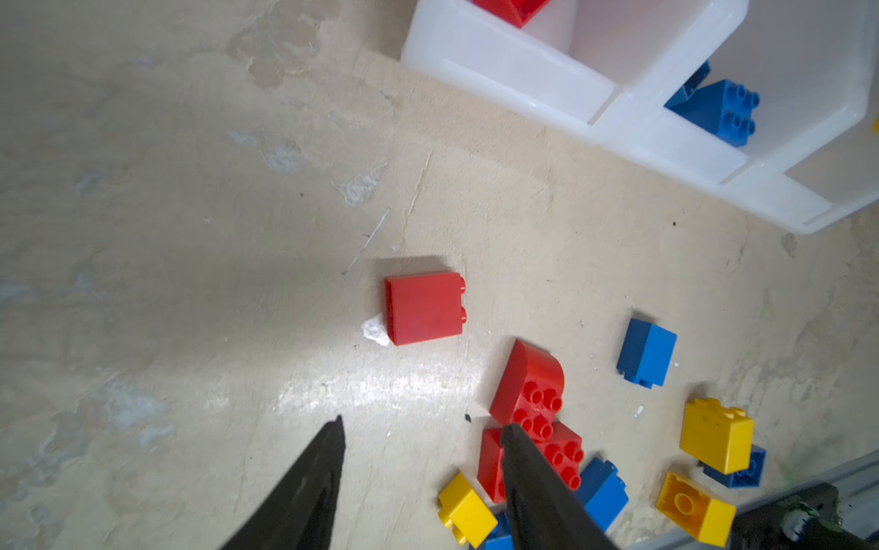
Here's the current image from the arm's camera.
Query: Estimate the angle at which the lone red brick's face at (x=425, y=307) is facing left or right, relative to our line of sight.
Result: right by 21 degrees
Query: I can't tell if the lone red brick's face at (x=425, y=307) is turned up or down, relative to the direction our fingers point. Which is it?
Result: up
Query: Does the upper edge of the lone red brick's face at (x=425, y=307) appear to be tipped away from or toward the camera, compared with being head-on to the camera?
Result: toward the camera
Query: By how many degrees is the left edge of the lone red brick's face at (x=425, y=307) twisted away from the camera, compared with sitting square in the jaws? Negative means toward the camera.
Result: -20
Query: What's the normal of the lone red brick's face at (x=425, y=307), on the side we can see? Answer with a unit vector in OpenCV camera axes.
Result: [0.39, 0.11, -0.91]
